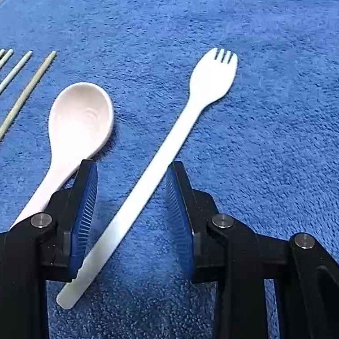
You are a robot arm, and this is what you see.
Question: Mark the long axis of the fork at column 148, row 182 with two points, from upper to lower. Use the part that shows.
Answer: column 226, row 48 and column 61, row 306

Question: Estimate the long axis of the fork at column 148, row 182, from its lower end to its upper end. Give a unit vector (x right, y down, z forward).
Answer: [0.50, -0.84, 0.23]

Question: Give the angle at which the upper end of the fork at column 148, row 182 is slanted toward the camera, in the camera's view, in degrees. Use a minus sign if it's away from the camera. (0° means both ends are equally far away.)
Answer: -12

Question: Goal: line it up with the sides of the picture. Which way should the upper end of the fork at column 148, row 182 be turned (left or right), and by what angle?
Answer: Turn it left by 33 degrees

